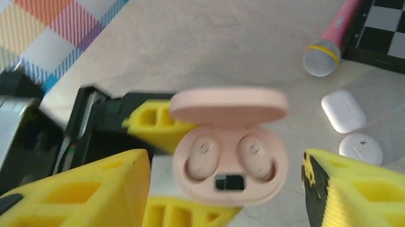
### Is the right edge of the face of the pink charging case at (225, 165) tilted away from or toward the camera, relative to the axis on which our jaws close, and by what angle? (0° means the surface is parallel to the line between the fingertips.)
Toward the camera by 3°

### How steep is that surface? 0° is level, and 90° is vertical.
16°

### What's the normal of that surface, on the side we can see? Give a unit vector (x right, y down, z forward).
[-0.12, -0.29, -0.95]

